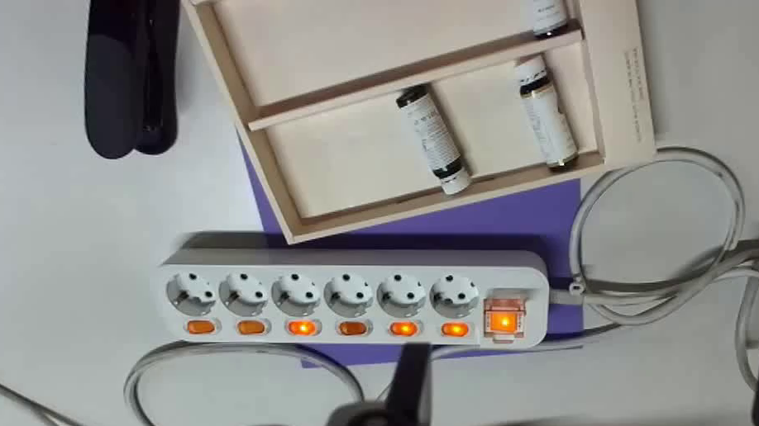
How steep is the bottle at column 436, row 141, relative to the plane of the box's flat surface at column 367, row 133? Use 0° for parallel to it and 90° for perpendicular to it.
1°.
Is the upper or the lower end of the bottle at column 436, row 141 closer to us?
The upper end.
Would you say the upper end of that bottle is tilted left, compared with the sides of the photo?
Yep.
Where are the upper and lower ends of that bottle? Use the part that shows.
column 410, row 87 and column 460, row 191
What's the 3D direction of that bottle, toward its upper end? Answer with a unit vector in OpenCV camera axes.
[-0.47, -0.85, -0.23]
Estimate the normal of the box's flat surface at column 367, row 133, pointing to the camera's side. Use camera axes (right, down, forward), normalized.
[-0.17, 0.33, -0.93]
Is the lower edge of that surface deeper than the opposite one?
Yep.
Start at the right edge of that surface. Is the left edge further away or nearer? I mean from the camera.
Further away.
